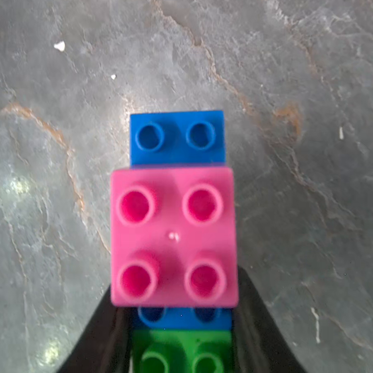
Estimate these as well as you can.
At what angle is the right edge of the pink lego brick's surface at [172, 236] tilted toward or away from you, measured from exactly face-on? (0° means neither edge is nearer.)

6 degrees toward me.

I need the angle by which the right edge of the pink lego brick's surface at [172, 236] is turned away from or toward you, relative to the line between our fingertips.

4 degrees toward me.

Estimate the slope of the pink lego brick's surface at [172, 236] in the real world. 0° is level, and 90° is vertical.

16 degrees.

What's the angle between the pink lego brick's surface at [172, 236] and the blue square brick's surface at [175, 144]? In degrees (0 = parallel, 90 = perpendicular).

7 degrees.

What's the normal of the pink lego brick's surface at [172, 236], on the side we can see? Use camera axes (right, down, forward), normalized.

[-0.06, 0.07, -1.00]

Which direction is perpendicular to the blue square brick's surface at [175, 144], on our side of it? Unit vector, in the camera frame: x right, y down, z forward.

[-0.03, -0.04, -1.00]

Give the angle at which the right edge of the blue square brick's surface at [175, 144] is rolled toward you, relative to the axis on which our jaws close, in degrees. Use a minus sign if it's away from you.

2

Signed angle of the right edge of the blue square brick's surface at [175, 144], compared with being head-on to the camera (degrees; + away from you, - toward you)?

-4

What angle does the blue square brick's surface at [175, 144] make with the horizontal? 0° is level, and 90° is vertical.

20 degrees.

